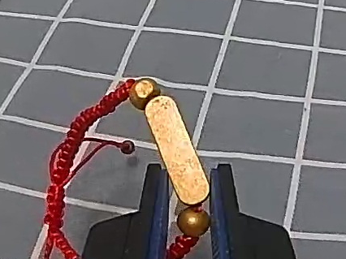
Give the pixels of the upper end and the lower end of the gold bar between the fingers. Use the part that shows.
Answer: (155,96) and (199,204)
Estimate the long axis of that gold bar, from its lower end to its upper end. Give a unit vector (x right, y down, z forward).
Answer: [-0.33, -0.81, 0.49]
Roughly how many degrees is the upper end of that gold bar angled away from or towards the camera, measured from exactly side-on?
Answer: Away by 28°.
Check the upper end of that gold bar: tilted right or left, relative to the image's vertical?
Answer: Left.
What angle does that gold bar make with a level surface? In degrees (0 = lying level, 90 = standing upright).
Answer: 3°.
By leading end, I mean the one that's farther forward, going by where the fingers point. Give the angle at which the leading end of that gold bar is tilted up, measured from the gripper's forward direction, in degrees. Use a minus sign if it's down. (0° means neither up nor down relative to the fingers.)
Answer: 36
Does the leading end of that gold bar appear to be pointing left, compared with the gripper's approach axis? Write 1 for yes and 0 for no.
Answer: 1
